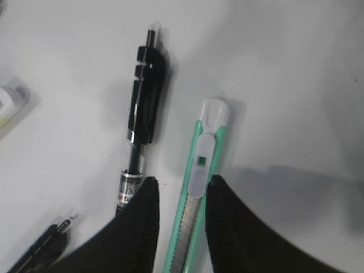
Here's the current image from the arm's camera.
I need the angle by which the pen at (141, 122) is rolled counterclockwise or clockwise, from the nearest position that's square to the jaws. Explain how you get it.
Ends: upper (156, 30); lower (125, 214)
Axis, lower to upper (right, down, forward): x=0.18, y=-0.98, z=-0.13
Fingers: x=-0.02, y=-0.45, z=0.89
Result: Clockwise by 11°.
